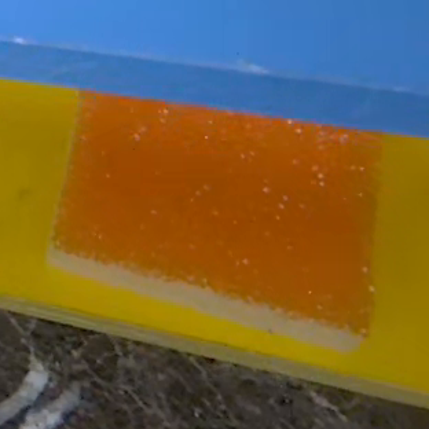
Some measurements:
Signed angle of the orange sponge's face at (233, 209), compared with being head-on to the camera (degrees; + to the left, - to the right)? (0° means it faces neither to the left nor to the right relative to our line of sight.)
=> -14
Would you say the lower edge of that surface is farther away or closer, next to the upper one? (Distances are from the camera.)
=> closer
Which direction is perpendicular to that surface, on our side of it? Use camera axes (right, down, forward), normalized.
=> (0.22, -0.30, -0.93)
